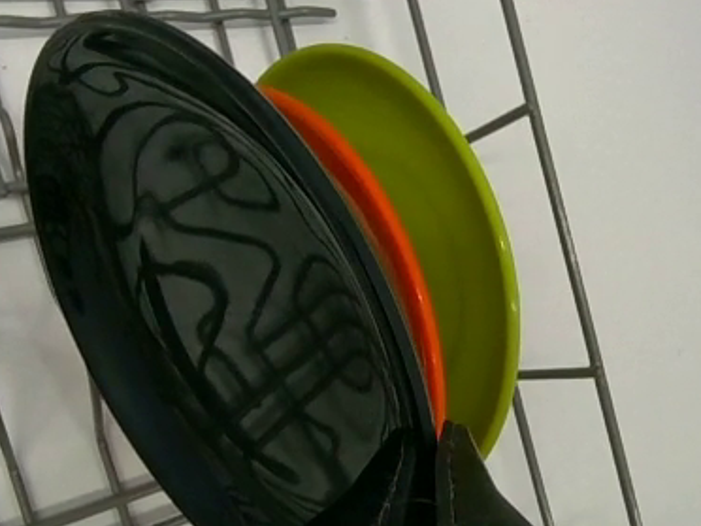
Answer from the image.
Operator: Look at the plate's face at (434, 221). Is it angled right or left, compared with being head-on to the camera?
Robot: left
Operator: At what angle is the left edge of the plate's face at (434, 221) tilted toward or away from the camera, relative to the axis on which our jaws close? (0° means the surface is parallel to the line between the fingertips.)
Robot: 38 degrees away from the camera
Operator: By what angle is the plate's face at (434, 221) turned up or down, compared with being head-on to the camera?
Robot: 3 degrees down
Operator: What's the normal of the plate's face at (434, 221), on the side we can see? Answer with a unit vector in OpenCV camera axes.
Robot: x=-0.72, y=0.09, z=-0.69
